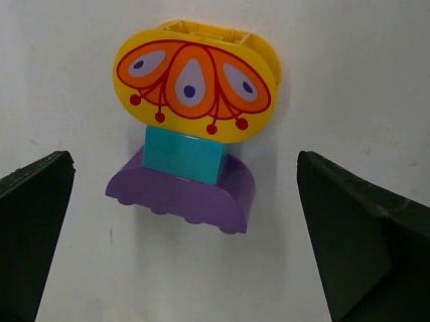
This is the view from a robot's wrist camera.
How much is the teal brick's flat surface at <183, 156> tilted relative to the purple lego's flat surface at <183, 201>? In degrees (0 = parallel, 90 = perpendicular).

1°

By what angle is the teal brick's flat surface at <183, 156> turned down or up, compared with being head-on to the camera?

down by 26°

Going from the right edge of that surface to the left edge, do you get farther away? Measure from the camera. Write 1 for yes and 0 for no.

1

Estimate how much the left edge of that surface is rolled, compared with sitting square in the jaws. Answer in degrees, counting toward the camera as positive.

-14

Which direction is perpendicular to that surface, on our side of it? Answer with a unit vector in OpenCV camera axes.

[-0.20, 0.43, -0.88]

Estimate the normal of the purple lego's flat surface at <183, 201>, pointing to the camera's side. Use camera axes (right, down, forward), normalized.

[-0.21, 0.44, -0.87]

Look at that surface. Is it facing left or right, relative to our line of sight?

left

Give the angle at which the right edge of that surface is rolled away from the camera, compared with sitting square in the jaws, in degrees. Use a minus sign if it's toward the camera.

-14

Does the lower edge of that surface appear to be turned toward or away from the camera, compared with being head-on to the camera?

away from the camera

